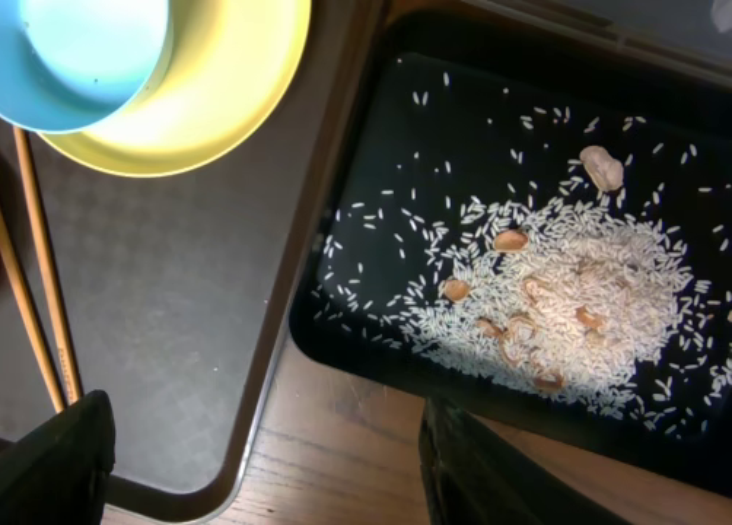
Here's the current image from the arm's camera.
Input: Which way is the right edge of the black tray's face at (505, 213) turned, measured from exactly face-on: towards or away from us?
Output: away
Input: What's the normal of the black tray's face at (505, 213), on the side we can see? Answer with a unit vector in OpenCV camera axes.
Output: [0.09, 0.17, -0.98]
